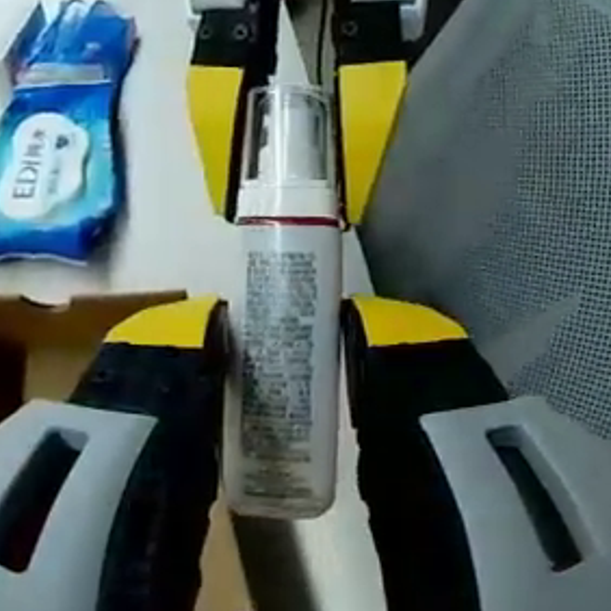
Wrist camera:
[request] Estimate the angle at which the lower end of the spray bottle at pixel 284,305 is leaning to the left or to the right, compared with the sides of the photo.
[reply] 2 degrees to the left.
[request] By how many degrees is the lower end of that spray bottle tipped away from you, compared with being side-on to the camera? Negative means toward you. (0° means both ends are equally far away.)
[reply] -5
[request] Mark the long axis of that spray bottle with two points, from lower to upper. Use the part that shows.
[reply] 278,518 and 291,87
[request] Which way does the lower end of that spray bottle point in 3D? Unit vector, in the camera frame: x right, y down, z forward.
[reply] [-0.02, 1.00, -0.07]
